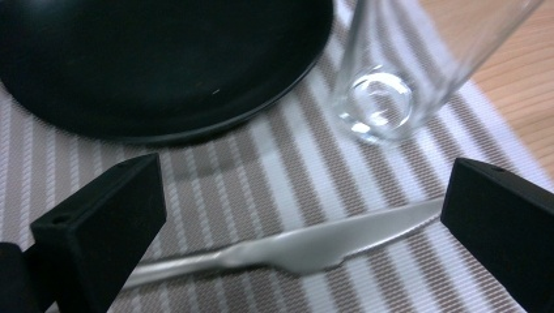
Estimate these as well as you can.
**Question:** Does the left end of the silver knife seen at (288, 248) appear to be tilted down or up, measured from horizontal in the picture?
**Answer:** down

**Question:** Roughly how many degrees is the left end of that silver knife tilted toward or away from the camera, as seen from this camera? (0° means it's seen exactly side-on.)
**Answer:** toward by 6°

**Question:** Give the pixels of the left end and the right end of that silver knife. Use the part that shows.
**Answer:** (123, 280) and (448, 216)

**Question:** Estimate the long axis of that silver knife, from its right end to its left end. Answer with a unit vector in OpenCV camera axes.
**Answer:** [-0.98, 0.16, -0.10]

